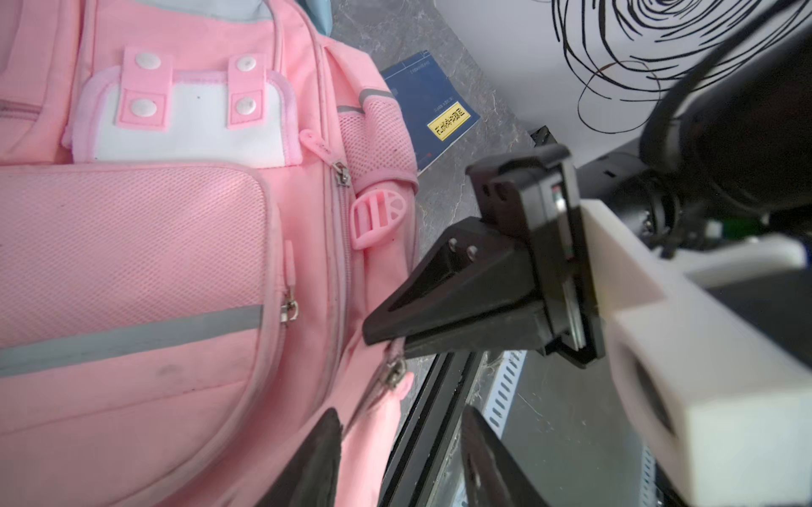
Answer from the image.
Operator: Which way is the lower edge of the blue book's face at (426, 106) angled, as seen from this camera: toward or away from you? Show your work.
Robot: Normal (right, down, forward): [0.46, -0.33, -0.83]
Result: toward
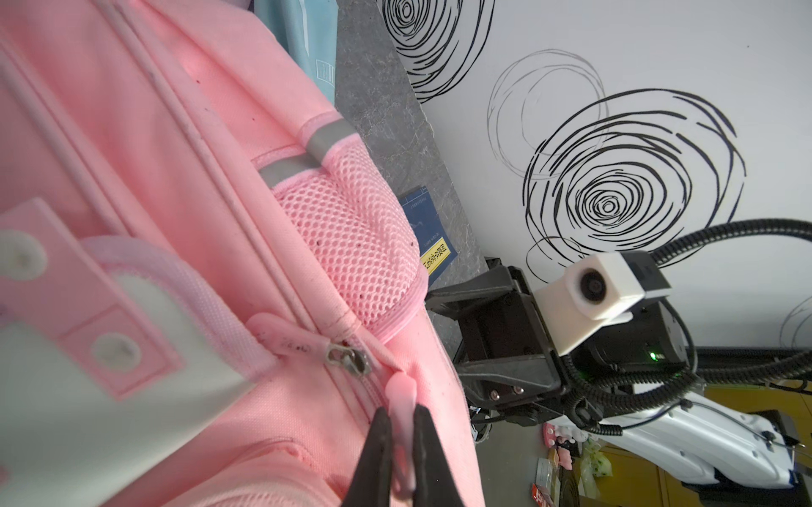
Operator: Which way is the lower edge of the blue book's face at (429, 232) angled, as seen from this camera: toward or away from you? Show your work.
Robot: Normal (right, down, forward): [0.71, -0.27, -0.65]
Result: toward
